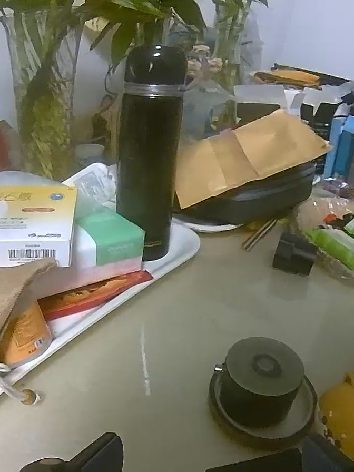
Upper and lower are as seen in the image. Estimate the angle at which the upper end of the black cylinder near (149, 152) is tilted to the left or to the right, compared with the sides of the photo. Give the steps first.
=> Ends: upper (152, 45); lower (150, 260)
Result: right by 1°
